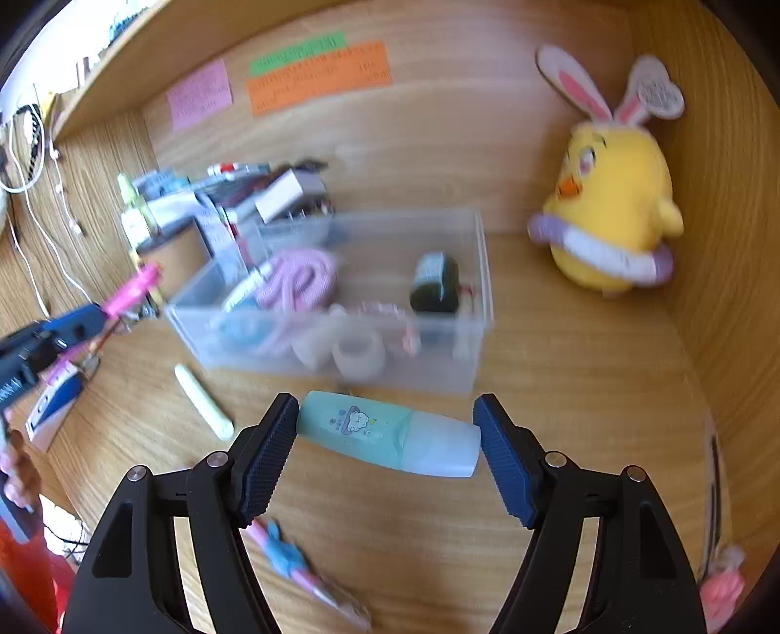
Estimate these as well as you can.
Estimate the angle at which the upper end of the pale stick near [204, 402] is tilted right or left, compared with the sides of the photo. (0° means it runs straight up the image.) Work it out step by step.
Ends: upper [177, 364]; lower [233, 439]
Result: Left by 36 deg
